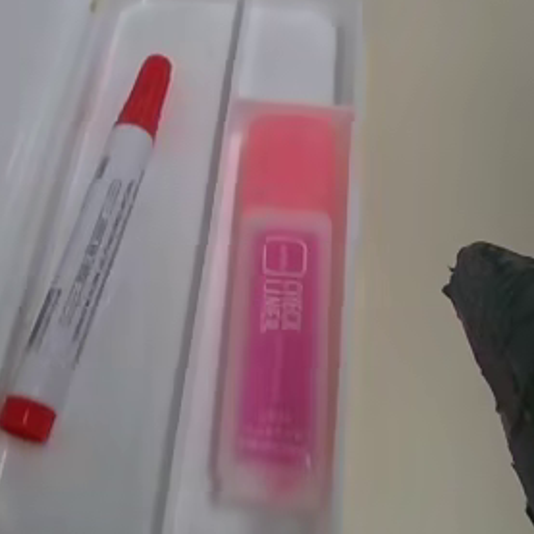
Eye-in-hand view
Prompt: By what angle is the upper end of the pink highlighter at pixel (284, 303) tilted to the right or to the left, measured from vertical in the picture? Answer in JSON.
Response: {"direction": "right", "degrees": 4}

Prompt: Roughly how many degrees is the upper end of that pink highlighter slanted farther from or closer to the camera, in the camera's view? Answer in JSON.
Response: {"direction": "farther", "degrees": 26}

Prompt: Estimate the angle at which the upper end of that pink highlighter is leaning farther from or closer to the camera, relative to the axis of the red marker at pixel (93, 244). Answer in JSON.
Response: {"direction": "closer", "degrees": 1}

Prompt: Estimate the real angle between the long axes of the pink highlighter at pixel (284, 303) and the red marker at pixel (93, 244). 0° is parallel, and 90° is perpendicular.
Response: 8 degrees

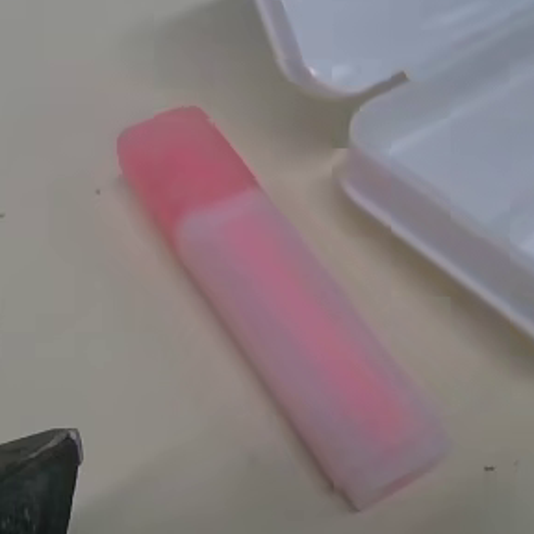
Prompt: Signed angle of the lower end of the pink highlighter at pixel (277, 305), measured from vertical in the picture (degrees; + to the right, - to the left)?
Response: 35

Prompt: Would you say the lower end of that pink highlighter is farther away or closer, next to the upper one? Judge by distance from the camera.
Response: closer

